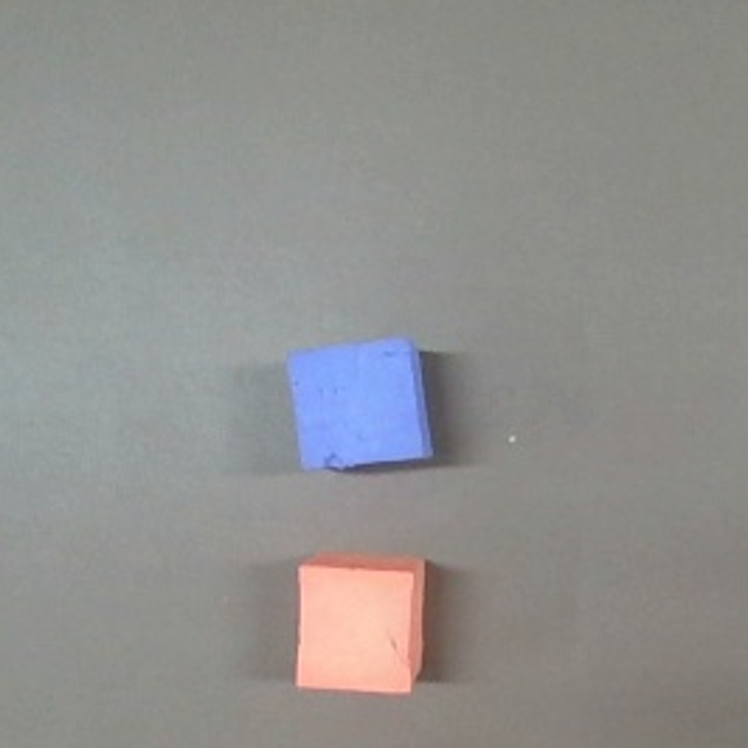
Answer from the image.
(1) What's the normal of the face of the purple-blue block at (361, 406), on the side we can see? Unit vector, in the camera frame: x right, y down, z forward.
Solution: x=-0.12, y=-0.05, z=-0.99
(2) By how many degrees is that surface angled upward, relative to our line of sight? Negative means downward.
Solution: 1
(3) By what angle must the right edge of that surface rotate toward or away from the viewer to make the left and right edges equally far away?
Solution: Turn it 7 deg away from the viewer.
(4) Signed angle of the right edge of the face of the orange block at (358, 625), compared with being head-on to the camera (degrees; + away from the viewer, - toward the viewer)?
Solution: -7
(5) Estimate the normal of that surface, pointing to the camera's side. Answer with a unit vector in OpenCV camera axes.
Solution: x=-0.10, y=-0.08, z=-0.99
